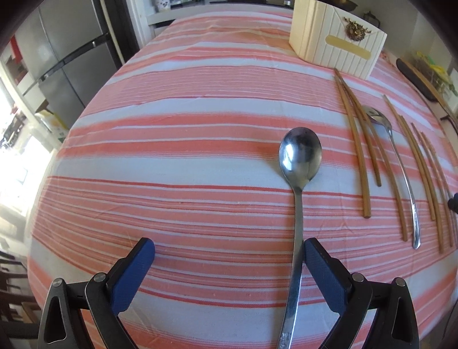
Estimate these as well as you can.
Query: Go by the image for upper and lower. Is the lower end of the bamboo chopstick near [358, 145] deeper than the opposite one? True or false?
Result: False.
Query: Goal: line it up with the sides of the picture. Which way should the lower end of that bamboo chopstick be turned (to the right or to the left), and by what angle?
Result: Turn it 13 degrees left.
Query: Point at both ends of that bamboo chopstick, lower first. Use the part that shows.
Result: [366, 218] and [335, 76]
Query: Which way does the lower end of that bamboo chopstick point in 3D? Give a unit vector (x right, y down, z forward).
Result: [-0.26, 0.84, -0.47]
